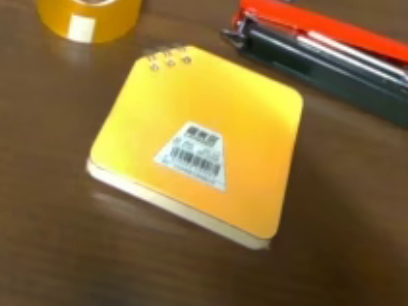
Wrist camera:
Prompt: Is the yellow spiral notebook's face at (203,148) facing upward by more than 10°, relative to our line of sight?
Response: yep

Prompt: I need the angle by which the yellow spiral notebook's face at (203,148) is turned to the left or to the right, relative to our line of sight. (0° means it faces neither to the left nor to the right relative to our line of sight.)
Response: to the right by 15°

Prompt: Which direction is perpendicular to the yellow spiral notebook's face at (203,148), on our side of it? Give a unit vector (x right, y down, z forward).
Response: (0.22, -0.51, -0.83)

